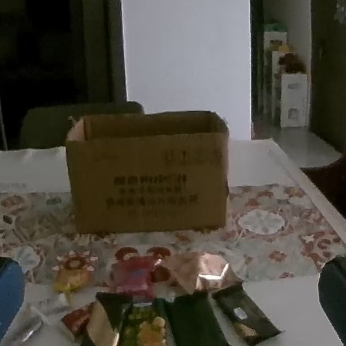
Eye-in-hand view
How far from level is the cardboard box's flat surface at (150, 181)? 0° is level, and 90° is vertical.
88 deg
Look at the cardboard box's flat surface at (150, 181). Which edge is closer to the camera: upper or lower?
upper
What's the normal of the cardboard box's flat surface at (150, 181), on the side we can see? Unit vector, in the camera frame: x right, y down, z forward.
[0.04, 0.40, -0.92]
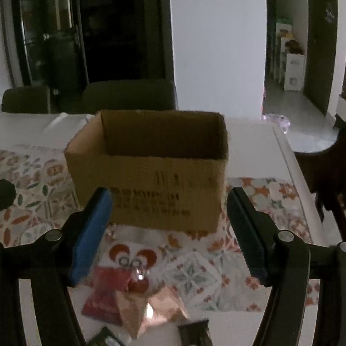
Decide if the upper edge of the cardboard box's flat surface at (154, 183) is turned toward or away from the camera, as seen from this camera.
toward
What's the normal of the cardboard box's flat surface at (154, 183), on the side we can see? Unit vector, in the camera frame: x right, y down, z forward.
[-0.15, 0.64, -0.75]
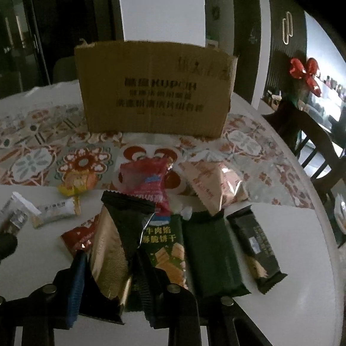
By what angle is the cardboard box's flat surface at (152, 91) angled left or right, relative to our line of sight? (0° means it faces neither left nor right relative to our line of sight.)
right by 3 deg
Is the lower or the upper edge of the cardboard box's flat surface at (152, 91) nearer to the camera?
upper
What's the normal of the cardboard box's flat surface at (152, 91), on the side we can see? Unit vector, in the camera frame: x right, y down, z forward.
[0.08, 0.70, -0.71]
